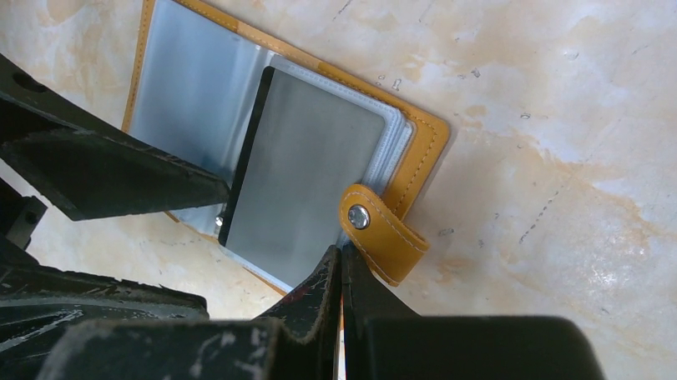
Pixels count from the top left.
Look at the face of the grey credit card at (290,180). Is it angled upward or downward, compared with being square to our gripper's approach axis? up
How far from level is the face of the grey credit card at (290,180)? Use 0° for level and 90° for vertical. 4 deg
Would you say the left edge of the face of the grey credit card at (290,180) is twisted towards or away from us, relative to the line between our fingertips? away
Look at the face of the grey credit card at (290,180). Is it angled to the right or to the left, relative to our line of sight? left
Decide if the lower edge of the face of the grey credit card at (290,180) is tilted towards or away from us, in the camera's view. away
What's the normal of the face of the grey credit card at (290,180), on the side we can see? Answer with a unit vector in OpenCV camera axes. x=-0.38, y=0.17, z=-0.91
